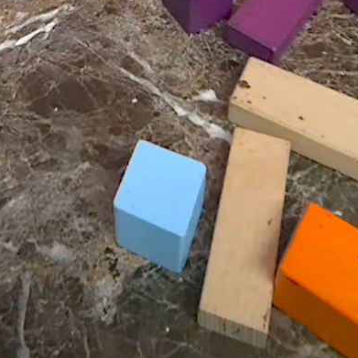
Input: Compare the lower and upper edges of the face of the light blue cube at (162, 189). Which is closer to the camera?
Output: Lower.
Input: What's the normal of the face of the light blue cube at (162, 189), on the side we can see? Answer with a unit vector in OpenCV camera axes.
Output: x=0.02, y=-0.48, z=-0.88
